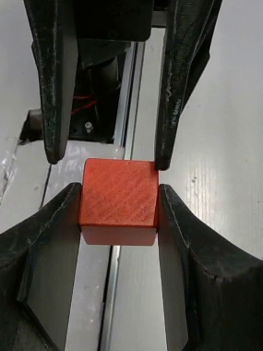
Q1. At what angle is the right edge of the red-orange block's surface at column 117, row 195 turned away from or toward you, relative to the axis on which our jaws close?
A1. 2 degrees away

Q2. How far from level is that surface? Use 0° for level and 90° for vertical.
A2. 4 degrees

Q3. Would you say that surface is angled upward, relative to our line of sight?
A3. yep

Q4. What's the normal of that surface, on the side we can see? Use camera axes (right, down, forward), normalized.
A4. x=0.02, y=-0.44, z=-0.90

